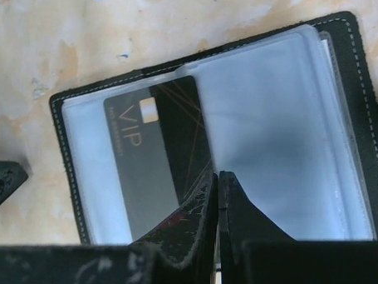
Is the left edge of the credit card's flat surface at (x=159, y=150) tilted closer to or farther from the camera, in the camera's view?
Farther from the camera.
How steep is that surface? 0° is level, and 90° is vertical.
2 degrees.
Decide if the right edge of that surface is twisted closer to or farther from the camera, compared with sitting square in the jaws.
Closer to the camera.
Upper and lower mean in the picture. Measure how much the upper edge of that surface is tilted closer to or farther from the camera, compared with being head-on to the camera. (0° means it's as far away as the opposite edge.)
7 degrees closer to the camera.
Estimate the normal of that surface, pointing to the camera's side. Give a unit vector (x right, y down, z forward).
[-0.40, 0.08, -0.91]
